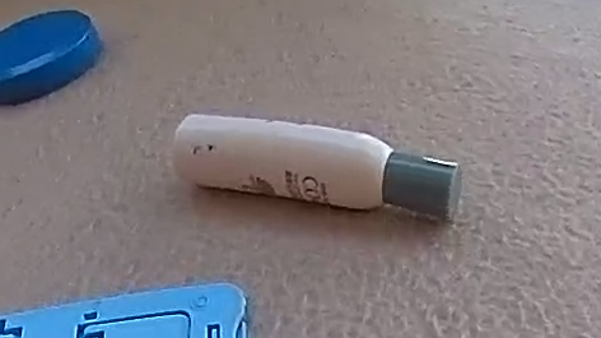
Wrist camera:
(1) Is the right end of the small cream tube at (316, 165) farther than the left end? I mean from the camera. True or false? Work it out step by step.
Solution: Ends: right (459, 195); left (171, 147)
Axis, left to right (right, down, forward): [0.95, 0.14, -0.28]
Result: False.
